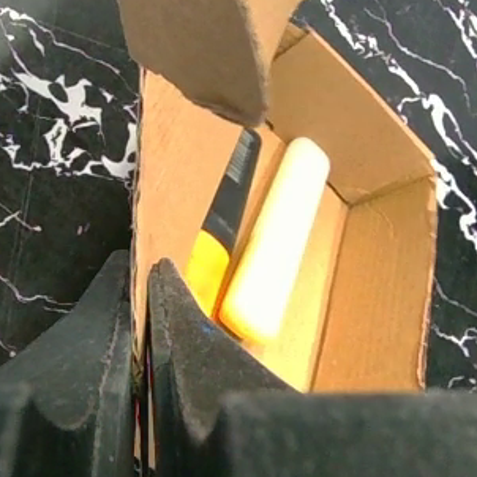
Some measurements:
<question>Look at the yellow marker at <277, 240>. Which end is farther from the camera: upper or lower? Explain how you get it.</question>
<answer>Ends: upper <315, 141>; lower <240, 339>
Axis, lower to upper (right, down, forward): [0.31, -0.73, 0.61]
Result: upper</answer>
